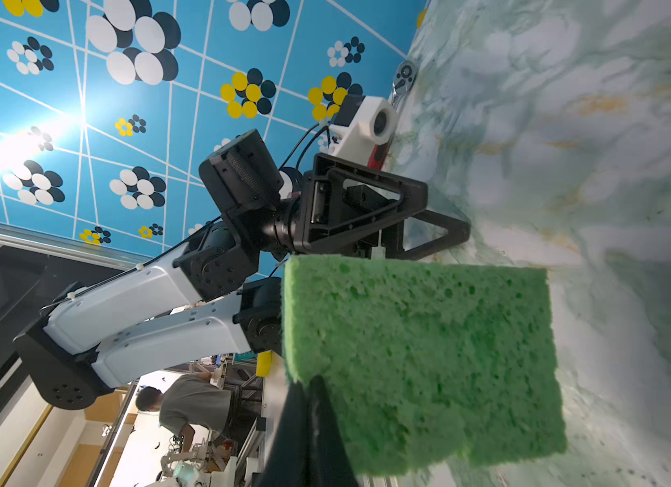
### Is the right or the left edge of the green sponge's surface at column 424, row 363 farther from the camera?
Right

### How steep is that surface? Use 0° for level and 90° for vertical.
86 degrees

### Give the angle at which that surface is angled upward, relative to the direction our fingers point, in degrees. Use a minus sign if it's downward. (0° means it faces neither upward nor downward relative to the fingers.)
38

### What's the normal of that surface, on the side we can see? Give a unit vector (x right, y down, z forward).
[0.33, -0.17, -0.93]

